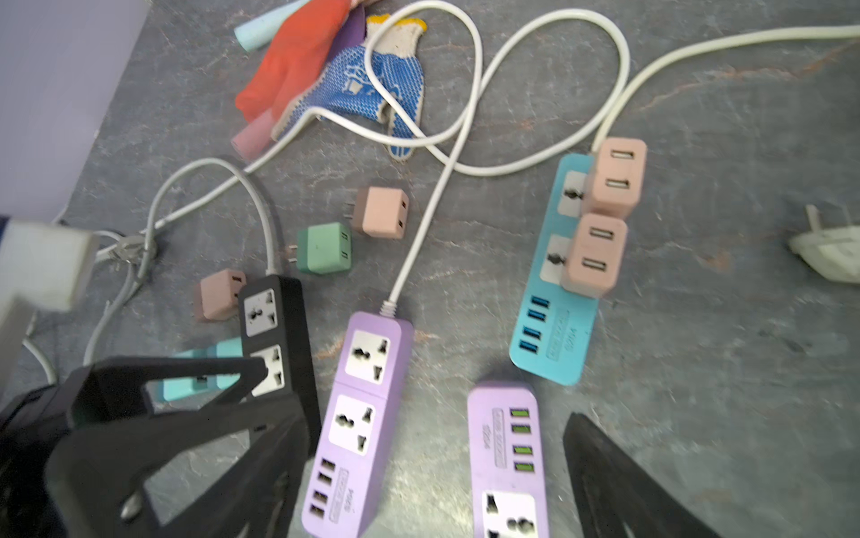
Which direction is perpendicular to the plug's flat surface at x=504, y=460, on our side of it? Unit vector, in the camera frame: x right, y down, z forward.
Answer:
x=-0.27, y=-0.19, z=-0.94
